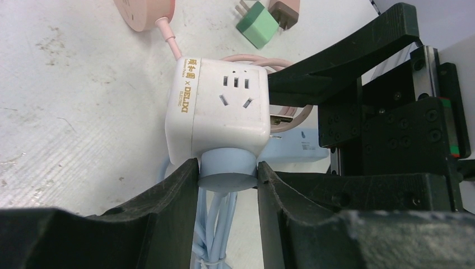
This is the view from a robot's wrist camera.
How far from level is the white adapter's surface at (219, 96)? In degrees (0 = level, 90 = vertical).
27 degrees

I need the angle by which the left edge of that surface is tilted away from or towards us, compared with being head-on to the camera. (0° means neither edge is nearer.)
Towards by 7 degrees

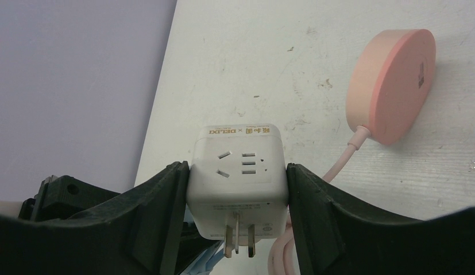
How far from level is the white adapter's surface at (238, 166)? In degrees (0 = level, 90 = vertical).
42 degrees

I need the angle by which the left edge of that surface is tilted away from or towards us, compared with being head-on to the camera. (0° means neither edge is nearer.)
Away by 8 degrees

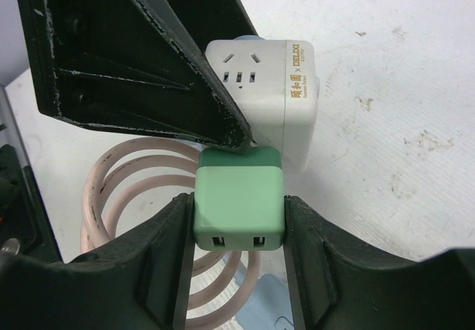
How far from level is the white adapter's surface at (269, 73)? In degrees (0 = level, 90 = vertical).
17 degrees

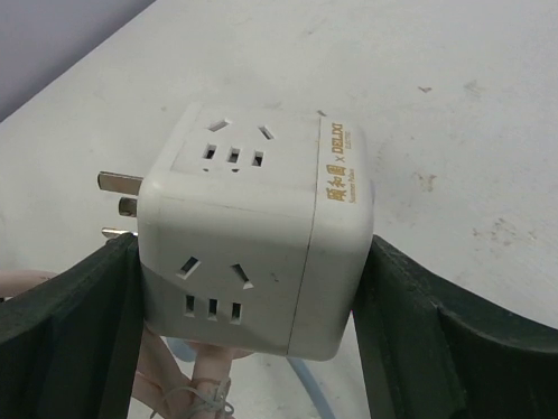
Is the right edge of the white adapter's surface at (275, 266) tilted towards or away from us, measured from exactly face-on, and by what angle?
Towards by 8 degrees

